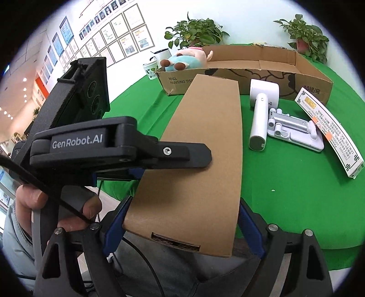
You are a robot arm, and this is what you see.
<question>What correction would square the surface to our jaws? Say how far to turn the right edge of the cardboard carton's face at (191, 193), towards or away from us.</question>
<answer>0°</answer>
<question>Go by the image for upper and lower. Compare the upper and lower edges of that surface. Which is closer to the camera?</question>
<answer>lower</answer>
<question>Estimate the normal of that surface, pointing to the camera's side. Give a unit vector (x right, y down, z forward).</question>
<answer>x=0.00, y=-0.61, z=-0.79</answer>
